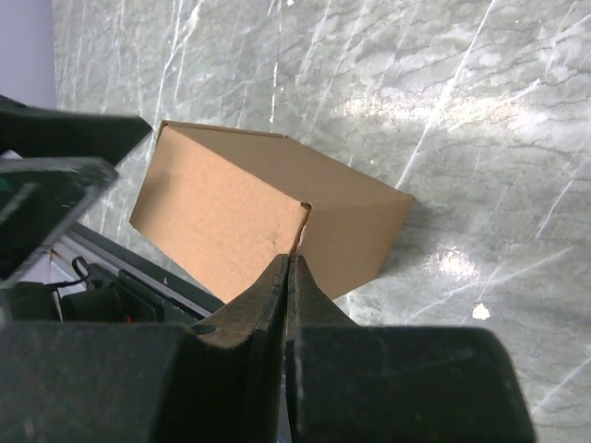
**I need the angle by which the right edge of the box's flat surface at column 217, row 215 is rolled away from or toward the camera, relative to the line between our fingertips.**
Toward the camera by 35°.

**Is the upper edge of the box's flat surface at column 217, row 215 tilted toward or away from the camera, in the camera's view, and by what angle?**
Away from the camera by 1°.

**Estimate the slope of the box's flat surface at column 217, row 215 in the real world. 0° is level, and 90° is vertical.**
7°.

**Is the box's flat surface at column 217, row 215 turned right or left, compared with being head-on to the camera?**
Left.

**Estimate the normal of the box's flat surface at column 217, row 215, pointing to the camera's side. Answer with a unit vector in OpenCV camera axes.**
[-0.60, 0.00, -0.80]

